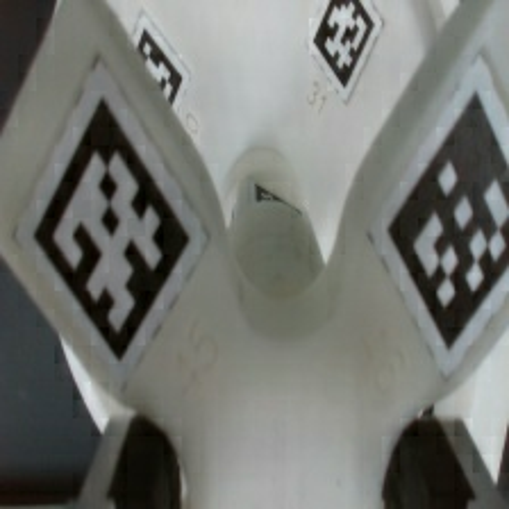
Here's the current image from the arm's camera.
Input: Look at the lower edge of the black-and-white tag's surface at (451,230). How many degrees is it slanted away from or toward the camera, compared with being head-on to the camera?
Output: 22° away
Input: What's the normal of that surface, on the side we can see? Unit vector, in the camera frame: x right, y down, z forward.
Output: (0.00, 0.37, -0.93)
